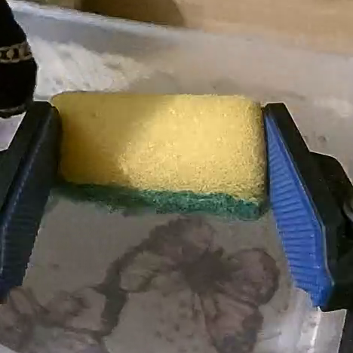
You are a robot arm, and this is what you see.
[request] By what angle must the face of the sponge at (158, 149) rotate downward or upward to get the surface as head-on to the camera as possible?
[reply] turn it down by 19°
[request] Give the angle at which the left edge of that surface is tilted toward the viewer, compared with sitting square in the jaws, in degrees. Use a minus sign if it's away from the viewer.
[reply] -5
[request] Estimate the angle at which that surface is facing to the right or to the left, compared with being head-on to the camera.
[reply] left by 5°
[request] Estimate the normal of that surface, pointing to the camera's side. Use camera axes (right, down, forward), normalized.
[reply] [-0.05, -0.26, -0.96]
